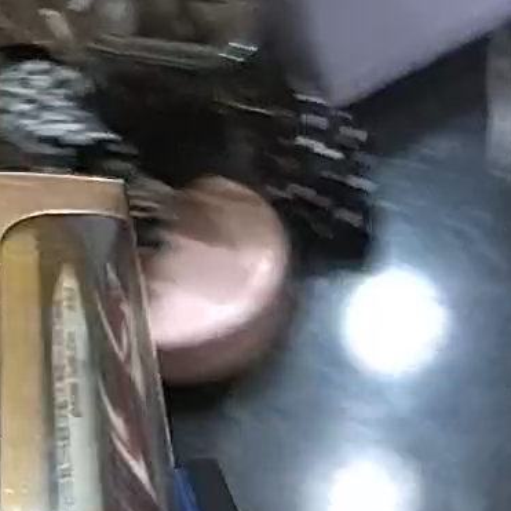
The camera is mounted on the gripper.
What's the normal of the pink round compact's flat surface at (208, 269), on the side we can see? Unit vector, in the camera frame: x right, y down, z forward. x=-0.10, y=-0.55, z=-0.83
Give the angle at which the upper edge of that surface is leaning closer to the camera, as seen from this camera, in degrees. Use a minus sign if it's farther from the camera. -33
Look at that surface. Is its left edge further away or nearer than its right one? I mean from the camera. further away
